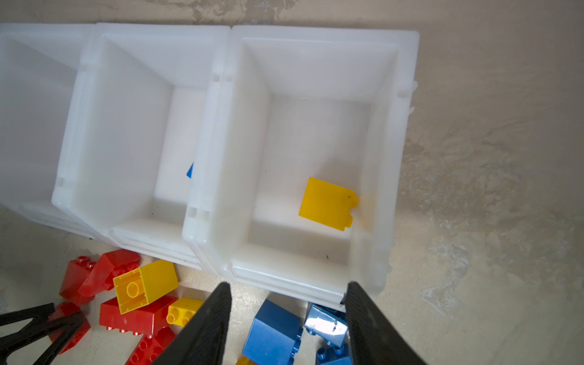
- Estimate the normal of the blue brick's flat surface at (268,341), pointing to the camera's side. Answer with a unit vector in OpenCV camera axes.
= x=-0.19, y=-0.07, z=-0.98
